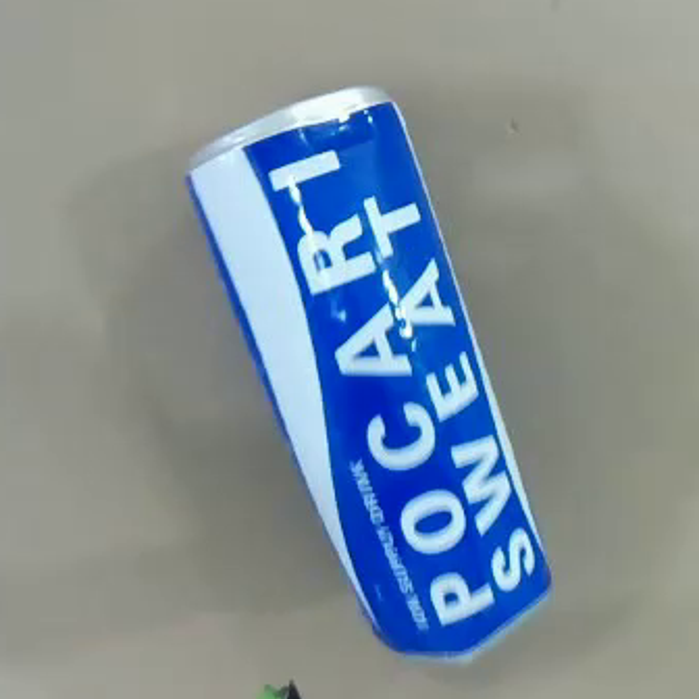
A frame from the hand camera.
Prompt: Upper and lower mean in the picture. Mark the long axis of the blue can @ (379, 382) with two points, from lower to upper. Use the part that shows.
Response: (476, 654) and (288, 107)

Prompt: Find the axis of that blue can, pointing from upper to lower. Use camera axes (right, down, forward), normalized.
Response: (0.32, 0.93, 0.17)

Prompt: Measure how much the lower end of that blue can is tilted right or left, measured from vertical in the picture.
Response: right by 19 degrees

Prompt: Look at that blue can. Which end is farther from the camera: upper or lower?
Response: lower

